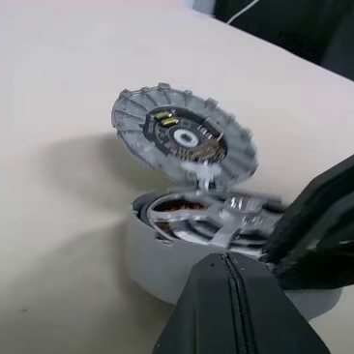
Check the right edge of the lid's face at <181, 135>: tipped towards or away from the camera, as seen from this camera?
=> away
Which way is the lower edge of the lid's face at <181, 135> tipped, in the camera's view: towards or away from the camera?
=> towards
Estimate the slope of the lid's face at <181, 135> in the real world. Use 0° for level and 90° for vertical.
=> 12°
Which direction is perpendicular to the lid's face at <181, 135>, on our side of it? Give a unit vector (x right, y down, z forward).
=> (0.33, -0.70, -0.64)
